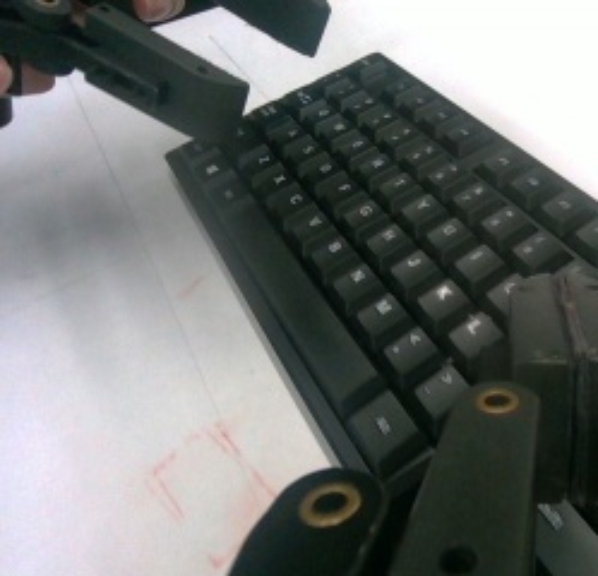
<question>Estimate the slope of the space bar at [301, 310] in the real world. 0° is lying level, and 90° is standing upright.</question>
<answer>1°</answer>
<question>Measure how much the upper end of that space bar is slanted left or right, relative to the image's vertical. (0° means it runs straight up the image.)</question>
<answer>33° left</answer>
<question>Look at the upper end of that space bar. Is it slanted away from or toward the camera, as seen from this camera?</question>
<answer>away</answer>
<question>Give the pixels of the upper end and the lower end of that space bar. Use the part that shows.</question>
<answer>[236, 208] and [363, 406]</answer>
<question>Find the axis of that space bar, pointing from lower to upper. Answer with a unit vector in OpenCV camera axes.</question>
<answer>(-0.36, -0.58, 0.73)</answer>
